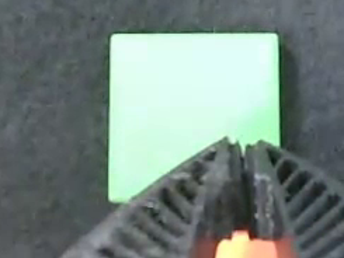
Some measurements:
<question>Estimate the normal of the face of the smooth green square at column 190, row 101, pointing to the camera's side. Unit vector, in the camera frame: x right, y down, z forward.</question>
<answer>[-0.12, -0.03, -0.99]</answer>
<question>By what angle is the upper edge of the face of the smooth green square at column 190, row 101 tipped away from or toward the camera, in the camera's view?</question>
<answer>away from the camera by 4°</answer>
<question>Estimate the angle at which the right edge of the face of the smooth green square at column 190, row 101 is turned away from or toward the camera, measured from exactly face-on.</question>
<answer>toward the camera by 6°</answer>
